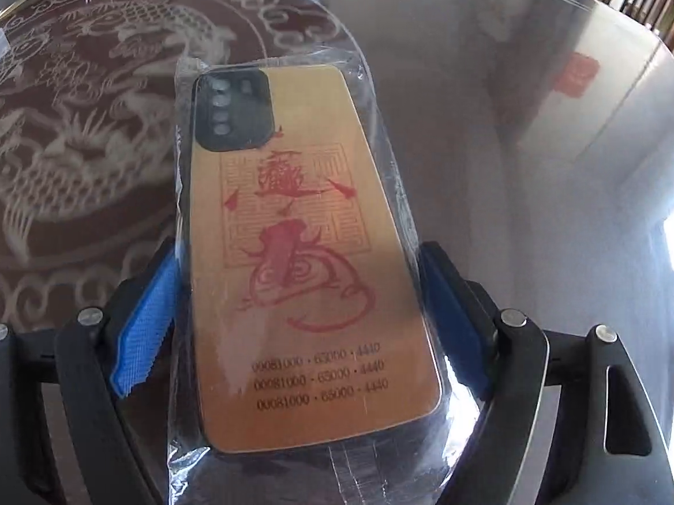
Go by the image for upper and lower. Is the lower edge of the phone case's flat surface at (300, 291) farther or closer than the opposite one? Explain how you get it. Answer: Normal (right, down, forward): (0.11, -0.42, -0.90)
Result: closer
